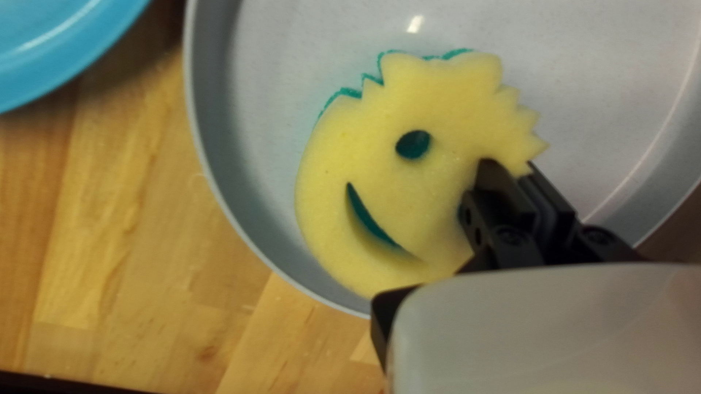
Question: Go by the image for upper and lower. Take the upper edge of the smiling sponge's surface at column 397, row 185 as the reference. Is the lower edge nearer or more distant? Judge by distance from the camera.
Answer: More distant

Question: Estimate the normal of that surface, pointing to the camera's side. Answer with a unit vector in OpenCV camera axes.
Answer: (0.07, 0.41, -0.91)

